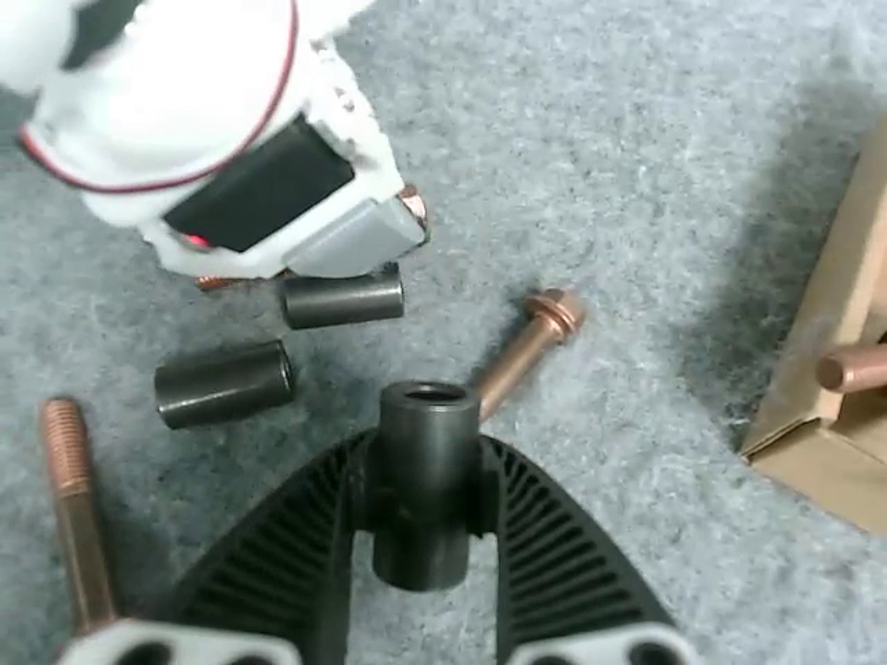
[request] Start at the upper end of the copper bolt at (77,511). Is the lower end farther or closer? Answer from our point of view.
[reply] closer
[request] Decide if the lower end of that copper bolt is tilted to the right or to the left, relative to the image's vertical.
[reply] to the right
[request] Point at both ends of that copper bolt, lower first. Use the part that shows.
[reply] (98,629) and (57,398)
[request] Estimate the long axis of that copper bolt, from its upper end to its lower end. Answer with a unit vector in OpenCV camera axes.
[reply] [0.43, 0.77, -0.48]
